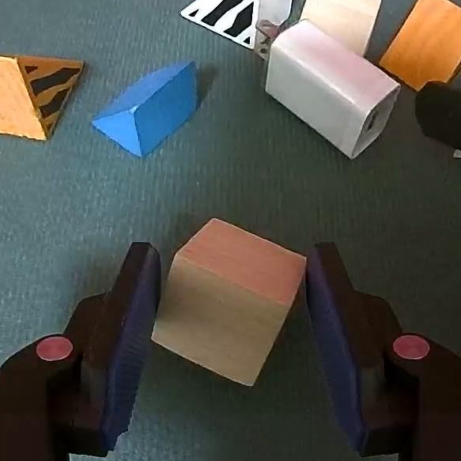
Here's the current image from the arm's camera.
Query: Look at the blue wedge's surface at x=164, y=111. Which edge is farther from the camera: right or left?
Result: the right edge
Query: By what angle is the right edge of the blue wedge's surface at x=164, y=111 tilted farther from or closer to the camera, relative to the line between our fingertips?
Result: farther from the camera by 52 degrees
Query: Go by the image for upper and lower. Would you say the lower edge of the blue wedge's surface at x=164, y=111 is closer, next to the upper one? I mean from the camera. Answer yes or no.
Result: no
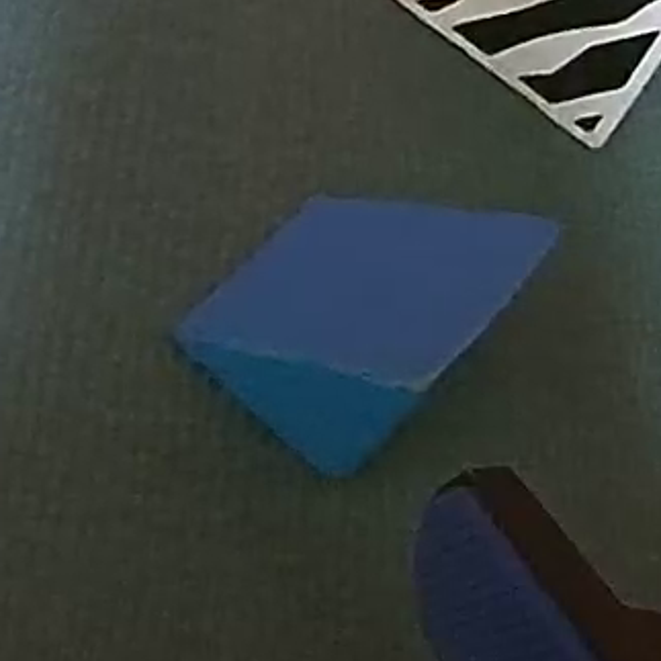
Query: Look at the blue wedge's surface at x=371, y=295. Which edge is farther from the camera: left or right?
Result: the left edge
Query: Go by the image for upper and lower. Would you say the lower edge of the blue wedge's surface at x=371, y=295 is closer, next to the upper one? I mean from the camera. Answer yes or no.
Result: yes
